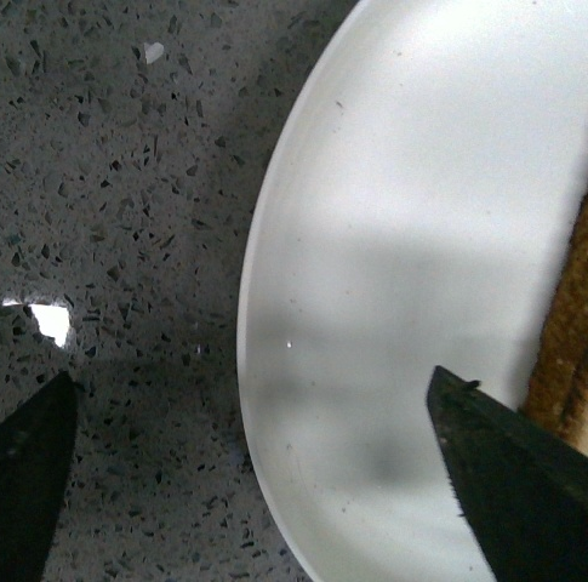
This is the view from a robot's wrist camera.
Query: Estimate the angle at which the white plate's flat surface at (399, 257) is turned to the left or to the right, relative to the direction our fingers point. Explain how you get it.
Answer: Normal (right, down, forward): [0.36, 0.13, -0.92]
Fingers: [-0.17, -0.49, 0.86]
Result: 10° right
